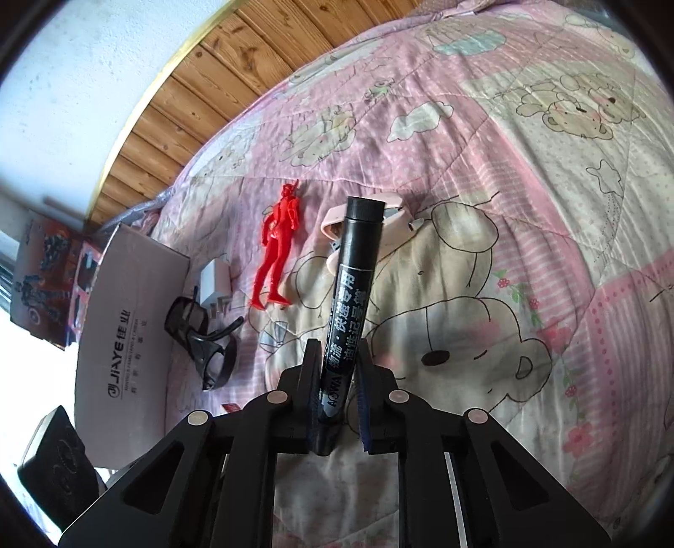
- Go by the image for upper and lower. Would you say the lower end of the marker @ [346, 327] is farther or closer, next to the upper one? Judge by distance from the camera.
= Farther
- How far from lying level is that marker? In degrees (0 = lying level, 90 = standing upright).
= 32 degrees
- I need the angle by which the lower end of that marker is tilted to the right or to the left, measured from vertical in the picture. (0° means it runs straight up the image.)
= Left by 9 degrees
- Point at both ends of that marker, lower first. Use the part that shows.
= [322, 455] and [365, 196]
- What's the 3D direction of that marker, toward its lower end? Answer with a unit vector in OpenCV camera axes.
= x=-0.12, y=0.94, z=0.33
